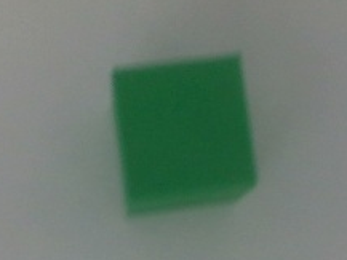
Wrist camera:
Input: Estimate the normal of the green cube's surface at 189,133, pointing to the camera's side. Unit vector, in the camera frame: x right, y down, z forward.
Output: (0.14, -0.11, -0.98)
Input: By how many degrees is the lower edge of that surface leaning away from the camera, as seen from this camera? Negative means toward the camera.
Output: -6
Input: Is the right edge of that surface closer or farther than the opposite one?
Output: farther
